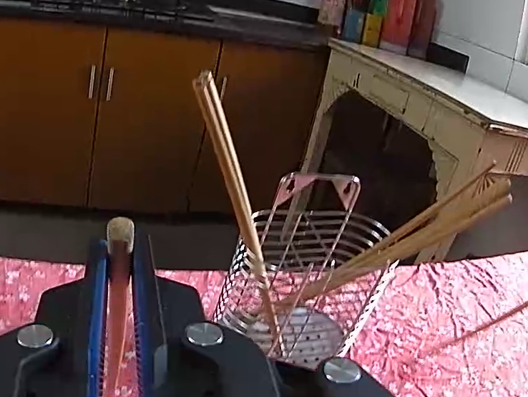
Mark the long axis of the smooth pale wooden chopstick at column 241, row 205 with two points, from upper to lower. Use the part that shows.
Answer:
column 200, row 72 and column 275, row 338
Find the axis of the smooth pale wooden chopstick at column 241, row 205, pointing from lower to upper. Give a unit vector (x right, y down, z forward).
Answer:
(-0.21, -0.80, -0.56)
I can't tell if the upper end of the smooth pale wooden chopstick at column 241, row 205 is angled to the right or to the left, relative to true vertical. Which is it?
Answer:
Left
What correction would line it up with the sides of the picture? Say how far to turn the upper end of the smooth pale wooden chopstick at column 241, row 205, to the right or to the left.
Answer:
Turn it 16 degrees right
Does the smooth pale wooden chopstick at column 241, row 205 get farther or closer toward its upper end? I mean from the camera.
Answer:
Closer
